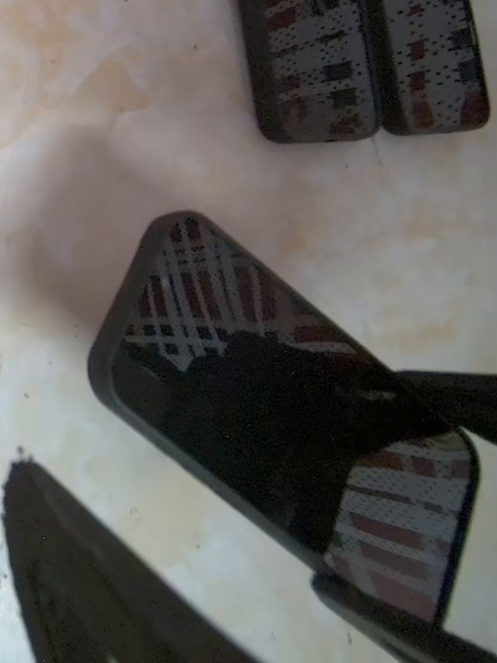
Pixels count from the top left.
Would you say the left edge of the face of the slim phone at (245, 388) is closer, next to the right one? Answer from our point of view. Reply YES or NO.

YES

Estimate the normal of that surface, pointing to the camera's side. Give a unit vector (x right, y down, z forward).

x=0.79, y=-0.01, z=-0.62

